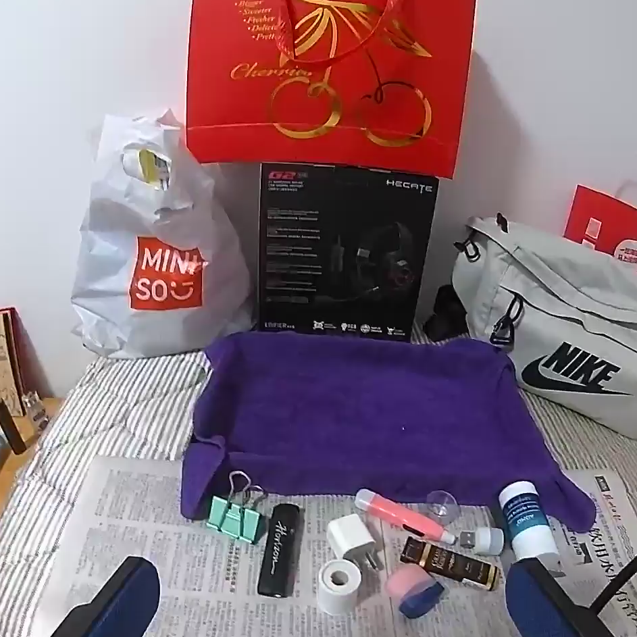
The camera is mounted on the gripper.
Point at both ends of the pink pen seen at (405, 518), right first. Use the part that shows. (455, 541) and (355, 496)
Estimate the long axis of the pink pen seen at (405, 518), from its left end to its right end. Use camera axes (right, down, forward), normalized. (0.87, 0.29, -0.40)
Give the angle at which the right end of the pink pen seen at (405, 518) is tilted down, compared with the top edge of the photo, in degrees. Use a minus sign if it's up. 24
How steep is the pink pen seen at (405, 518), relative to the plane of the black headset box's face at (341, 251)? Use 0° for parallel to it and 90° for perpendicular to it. 29 degrees.
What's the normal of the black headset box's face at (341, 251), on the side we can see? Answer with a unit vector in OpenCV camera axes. (-0.01, 0.44, -0.90)
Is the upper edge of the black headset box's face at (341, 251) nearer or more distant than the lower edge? Nearer.
